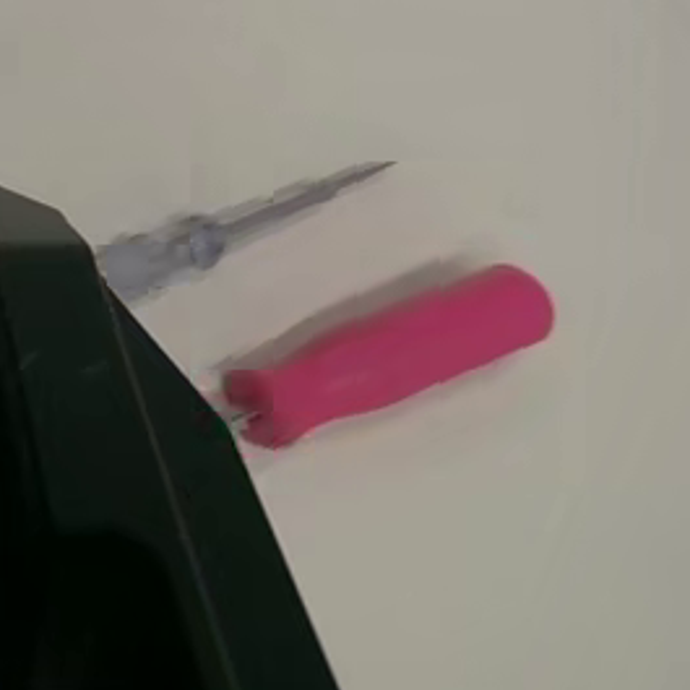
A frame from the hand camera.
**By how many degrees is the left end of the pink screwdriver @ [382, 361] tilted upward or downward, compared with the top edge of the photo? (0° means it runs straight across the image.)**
22 deg down.

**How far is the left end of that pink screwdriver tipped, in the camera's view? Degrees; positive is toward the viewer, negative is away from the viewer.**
36

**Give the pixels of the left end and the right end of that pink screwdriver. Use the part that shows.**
[231, 422] and [547, 293]

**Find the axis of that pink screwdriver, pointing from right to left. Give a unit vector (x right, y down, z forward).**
[-0.75, 0.35, -0.56]

